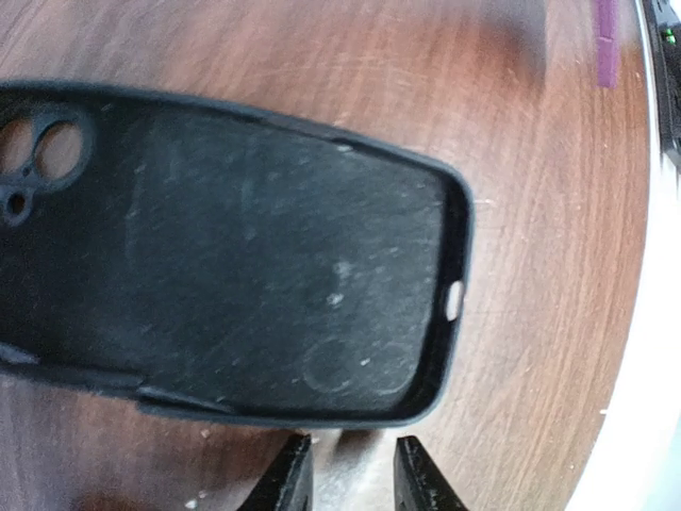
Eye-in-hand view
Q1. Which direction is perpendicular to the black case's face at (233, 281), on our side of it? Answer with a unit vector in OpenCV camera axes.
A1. (0.30, 0.00, -0.95)

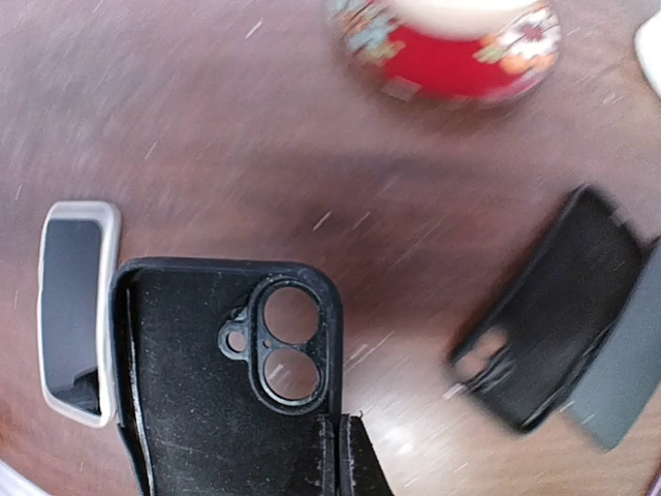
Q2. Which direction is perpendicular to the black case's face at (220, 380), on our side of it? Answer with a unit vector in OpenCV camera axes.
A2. (-0.09, -0.02, -1.00)

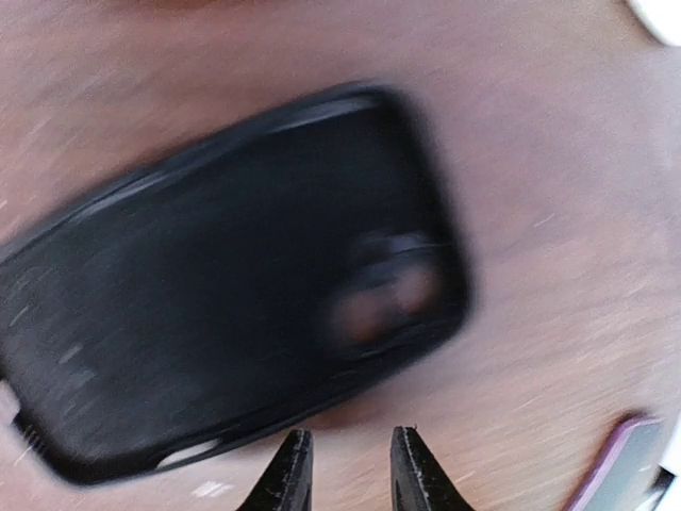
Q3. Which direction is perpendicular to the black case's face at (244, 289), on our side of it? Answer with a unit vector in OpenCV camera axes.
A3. (0.26, 0.16, -0.95)

